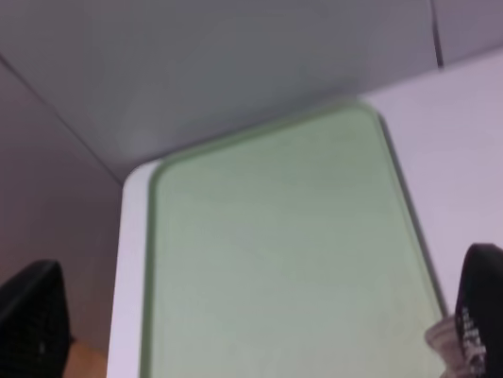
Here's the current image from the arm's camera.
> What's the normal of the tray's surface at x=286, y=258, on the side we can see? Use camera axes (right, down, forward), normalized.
x=-0.37, y=-0.51, z=-0.78
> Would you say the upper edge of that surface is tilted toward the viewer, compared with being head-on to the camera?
No.
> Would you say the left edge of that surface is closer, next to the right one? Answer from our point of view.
No.
